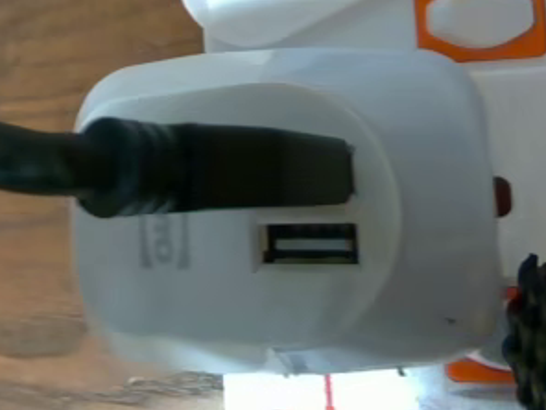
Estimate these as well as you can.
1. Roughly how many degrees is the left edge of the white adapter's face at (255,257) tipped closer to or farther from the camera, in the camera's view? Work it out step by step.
Normal (right, down, forward): (-0.32, 0.06, -0.94)
Result: farther by 21 deg
